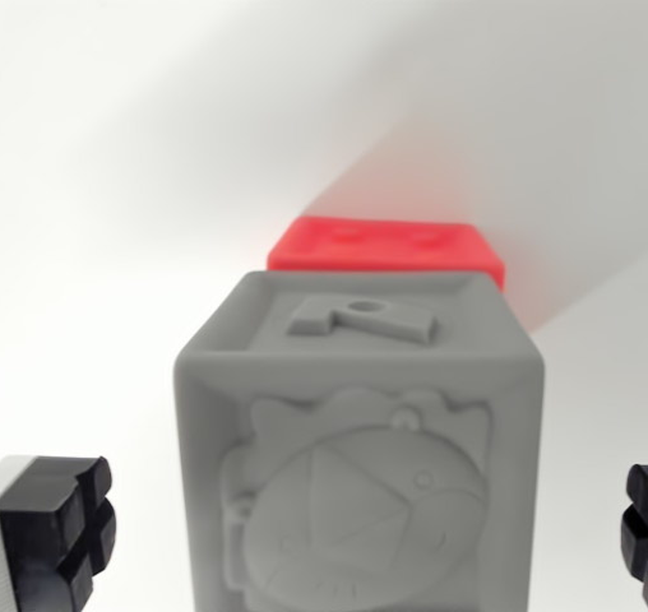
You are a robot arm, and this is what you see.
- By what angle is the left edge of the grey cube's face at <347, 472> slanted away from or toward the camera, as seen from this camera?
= 3 degrees away.
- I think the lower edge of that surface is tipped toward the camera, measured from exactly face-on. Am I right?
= No.
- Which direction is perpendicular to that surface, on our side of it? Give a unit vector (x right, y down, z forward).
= [-0.09, 0.25, -0.96]
